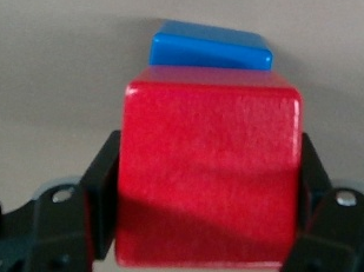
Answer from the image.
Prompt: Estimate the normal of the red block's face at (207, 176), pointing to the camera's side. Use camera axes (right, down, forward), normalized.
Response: (-0.02, 0.21, -0.98)

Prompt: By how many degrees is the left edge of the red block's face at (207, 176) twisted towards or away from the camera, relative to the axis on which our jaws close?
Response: 6 degrees towards the camera.

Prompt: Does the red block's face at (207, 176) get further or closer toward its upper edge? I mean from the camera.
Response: Closer.

